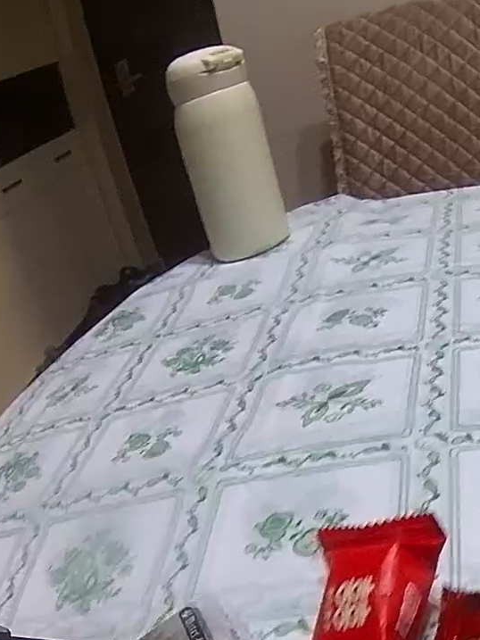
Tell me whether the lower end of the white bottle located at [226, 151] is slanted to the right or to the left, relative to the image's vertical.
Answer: Right.
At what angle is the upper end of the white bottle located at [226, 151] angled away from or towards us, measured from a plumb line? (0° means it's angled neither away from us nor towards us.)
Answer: 0 degrees.
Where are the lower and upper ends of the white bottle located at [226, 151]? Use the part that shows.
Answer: [256, 255] and [199, 49]
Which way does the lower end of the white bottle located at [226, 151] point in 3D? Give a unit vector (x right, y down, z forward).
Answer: x=0.33, y=0.87, z=0.36
